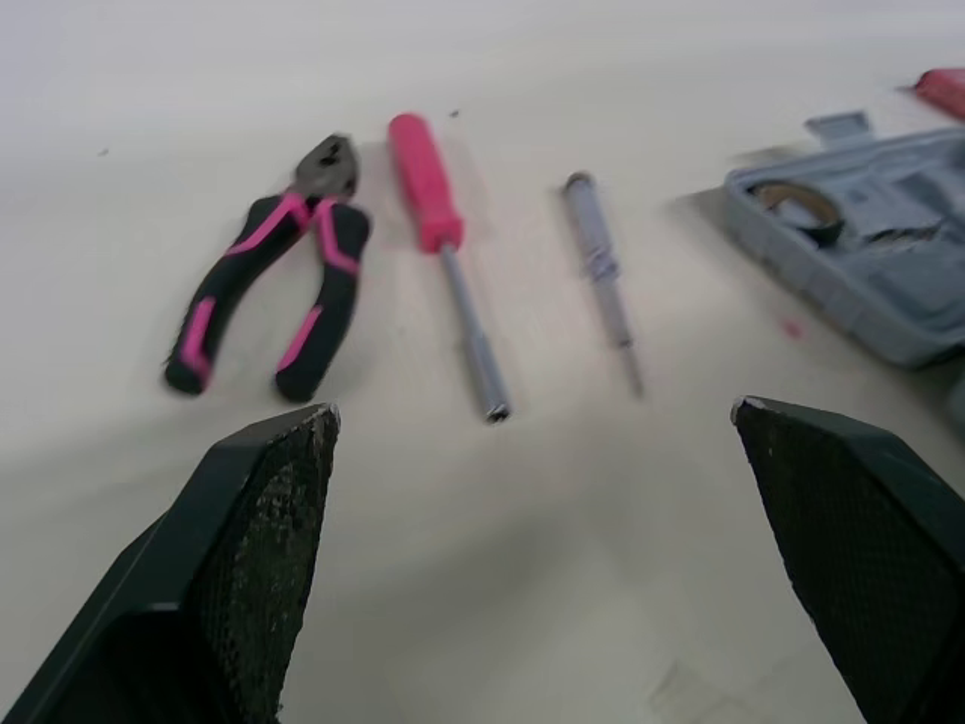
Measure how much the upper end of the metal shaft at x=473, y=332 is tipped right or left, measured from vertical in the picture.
left by 18 degrees
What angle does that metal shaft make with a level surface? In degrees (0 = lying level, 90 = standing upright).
3 degrees
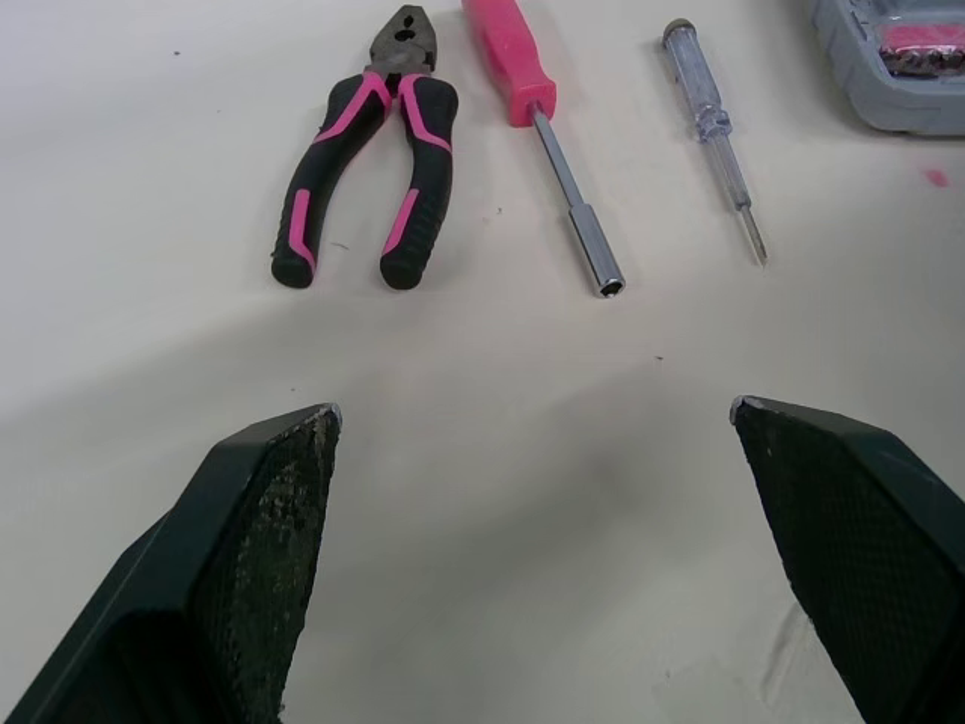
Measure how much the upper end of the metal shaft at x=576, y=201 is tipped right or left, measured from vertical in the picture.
left by 24 degrees
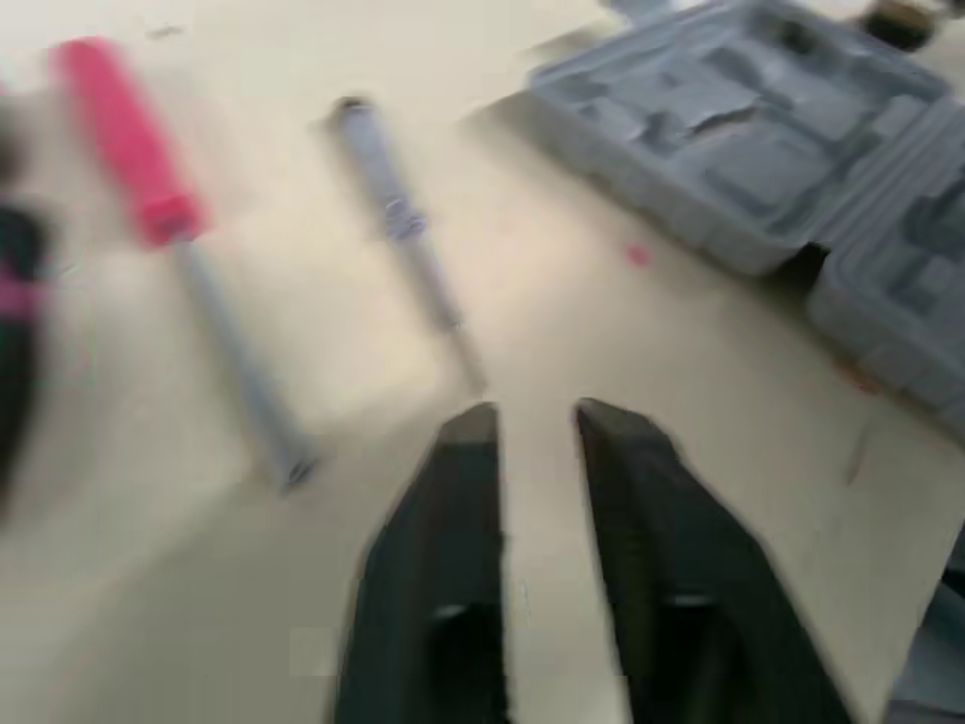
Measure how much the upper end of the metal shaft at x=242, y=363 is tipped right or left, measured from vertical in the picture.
left by 26 degrees
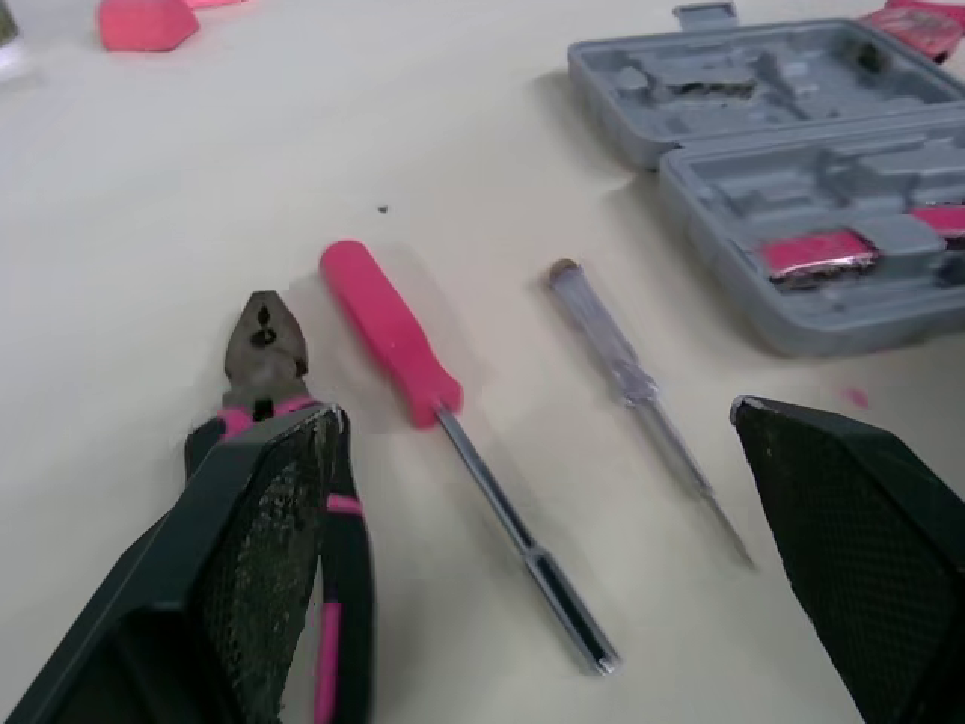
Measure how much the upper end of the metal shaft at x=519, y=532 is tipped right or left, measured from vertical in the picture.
left by 33 degrees
